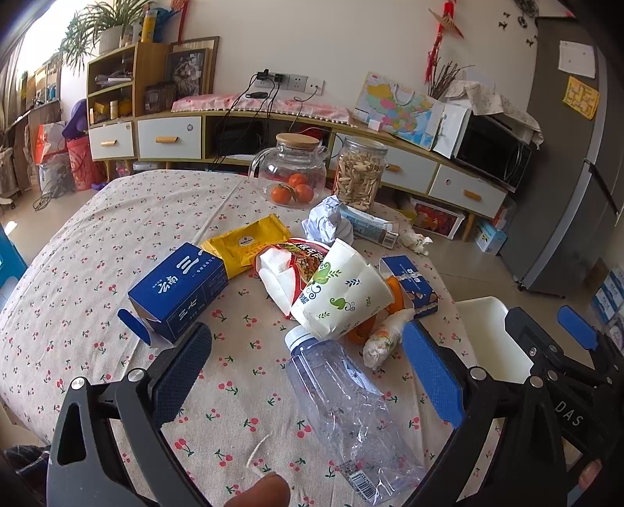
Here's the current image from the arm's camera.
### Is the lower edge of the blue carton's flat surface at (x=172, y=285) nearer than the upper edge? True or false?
true

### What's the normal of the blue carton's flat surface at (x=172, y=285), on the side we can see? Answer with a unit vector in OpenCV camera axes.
[0.26, -0.75, -0.61]

